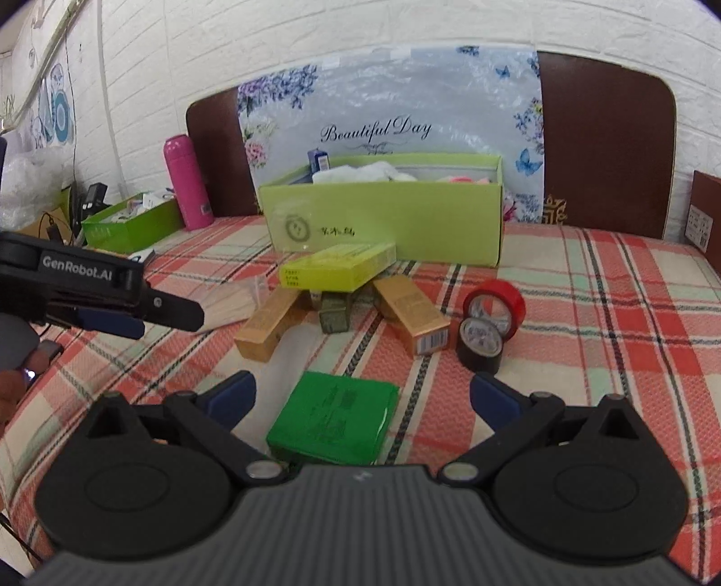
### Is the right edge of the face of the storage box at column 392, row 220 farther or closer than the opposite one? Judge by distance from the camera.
Closer.

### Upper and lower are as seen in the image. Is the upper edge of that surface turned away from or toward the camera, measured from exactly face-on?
Toward the camera.

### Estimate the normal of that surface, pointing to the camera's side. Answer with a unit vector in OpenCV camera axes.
(-0.37, 0.57, -0.73)

